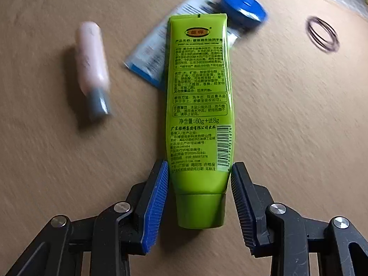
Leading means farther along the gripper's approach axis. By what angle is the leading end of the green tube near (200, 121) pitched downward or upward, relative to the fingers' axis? up by 55 deg
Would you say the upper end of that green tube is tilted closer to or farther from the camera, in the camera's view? farther
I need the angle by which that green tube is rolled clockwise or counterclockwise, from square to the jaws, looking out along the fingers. CCW by 1 deg
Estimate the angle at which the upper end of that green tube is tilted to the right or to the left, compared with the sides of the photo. left by 1 deg
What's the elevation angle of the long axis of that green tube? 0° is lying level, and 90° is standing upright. 2 deg
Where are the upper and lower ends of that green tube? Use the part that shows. (199, 13) and (201, 228)
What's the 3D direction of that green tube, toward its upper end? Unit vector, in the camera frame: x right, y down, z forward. [0.01, -0.98, 0.21]
